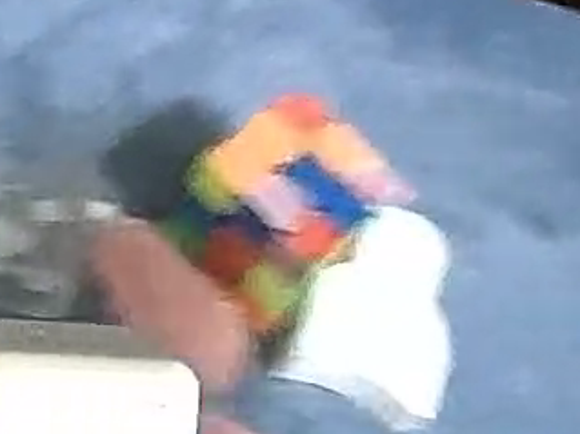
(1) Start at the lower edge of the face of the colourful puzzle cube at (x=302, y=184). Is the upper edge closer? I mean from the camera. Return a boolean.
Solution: False
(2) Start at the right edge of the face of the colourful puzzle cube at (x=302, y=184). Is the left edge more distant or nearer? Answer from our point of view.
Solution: Nearer.
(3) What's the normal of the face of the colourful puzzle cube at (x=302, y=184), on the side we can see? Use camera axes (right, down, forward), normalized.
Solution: [0.38, -0.50, -0.78]
